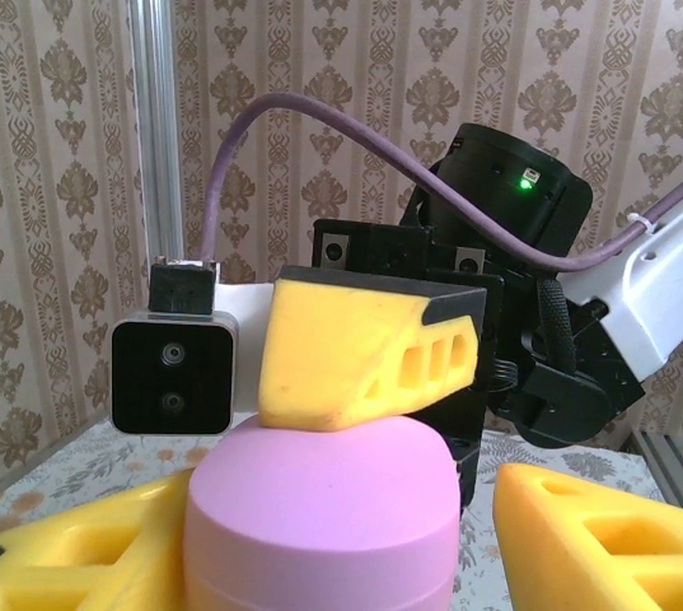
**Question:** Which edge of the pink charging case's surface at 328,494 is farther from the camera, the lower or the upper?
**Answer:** The upper edge

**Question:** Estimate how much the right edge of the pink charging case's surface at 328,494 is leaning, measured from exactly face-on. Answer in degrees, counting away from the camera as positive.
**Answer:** 8

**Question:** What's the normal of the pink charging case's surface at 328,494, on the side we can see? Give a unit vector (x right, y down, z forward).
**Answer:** x=0.09, y=-0.97, z=-0.23

